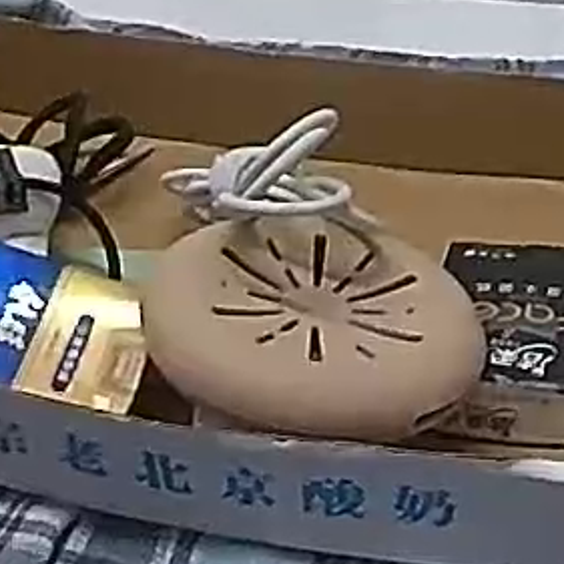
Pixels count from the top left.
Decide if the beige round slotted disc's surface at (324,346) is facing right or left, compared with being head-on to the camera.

Right.

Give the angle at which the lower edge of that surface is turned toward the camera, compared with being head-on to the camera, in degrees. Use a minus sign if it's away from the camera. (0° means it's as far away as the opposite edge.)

51

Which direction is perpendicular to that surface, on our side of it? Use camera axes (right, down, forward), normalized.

(0.13, -0.80, -0.59)

